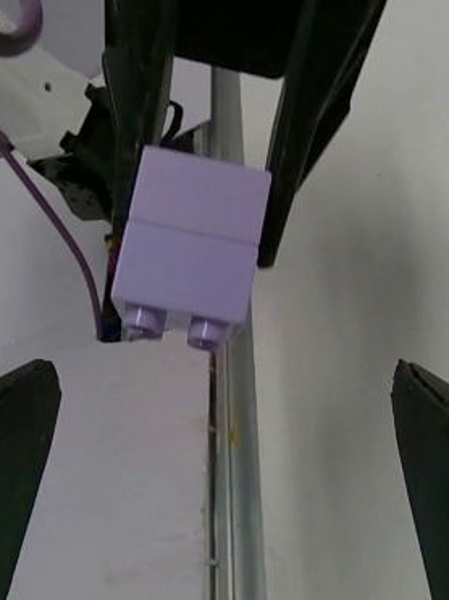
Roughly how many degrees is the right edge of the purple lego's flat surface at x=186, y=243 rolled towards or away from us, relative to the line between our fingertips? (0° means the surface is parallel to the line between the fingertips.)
away by 8°

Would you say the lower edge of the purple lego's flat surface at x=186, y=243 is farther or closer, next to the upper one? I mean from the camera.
closer

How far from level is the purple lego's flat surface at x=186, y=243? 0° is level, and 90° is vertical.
44°

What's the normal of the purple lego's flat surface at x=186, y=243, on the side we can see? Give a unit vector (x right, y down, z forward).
x=0.09, y=-0.18, z=-0.98

